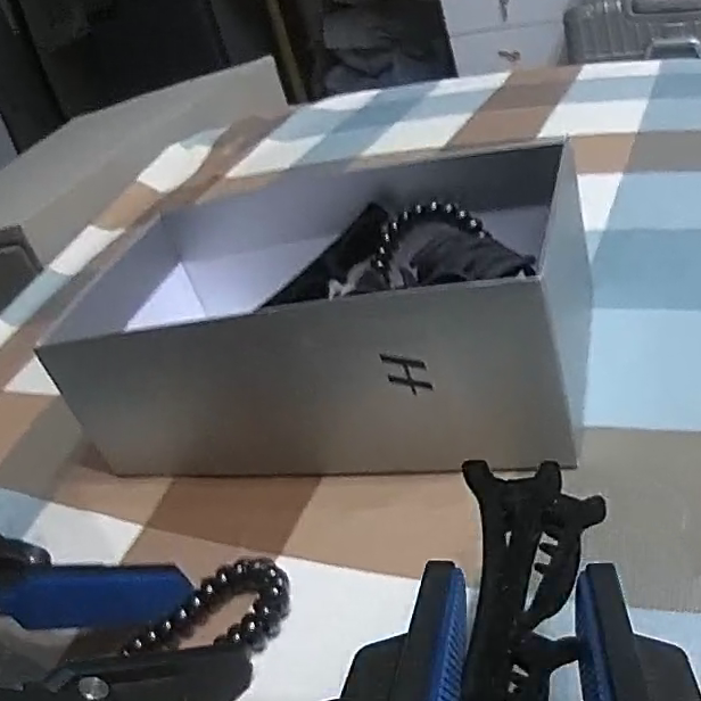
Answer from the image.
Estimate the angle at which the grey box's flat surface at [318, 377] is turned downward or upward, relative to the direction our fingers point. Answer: Down by 26 degrees.
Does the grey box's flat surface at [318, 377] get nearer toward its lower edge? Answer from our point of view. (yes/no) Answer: No.
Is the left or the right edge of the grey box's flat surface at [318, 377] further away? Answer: Left.
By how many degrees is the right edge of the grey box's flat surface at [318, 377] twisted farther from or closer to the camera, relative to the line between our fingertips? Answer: Closer by 7 degrees.
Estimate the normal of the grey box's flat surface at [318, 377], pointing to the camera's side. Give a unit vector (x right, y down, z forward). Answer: [-0.31, 0.60, -0.74]
